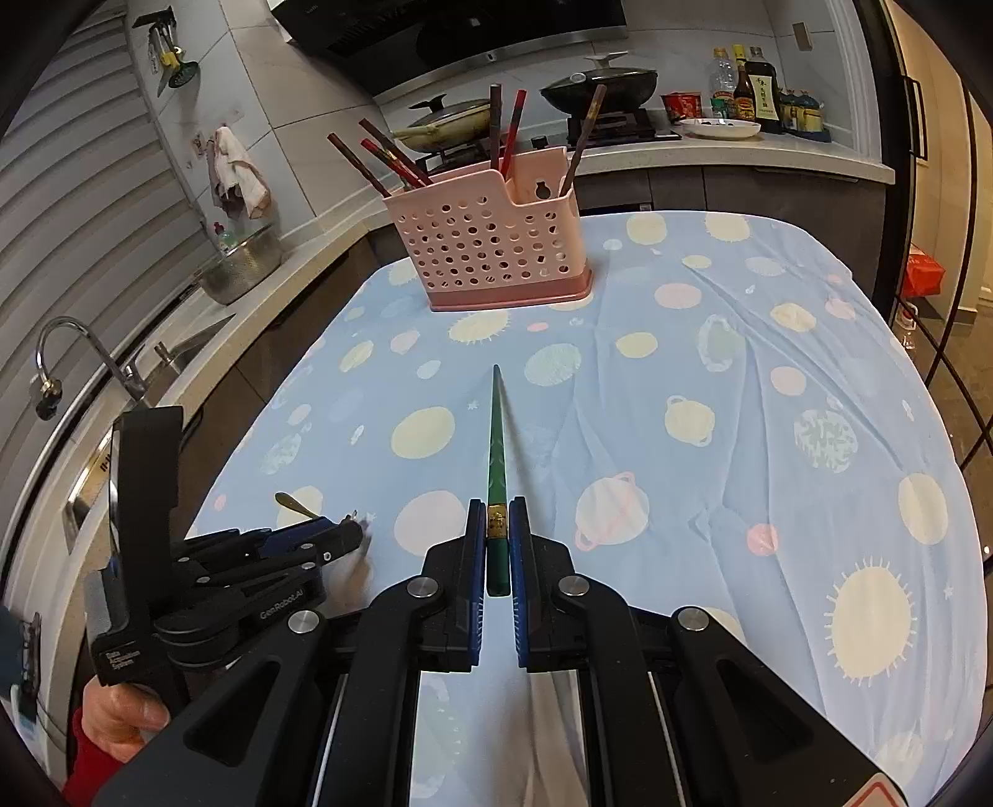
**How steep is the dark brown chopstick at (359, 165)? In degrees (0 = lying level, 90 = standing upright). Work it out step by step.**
Ends: lower (389, 197); upper (329, 134)
Axis, upper to lower (right, down, forward): [0.57, 0.59, 0.57]
Up: [-0.29, -0.69, -0.66]
Result: 72 deg.

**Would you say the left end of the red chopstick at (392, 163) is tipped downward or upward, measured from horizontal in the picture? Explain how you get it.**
Ends: left (363, 139); right (422, 187)
Result: Upward.

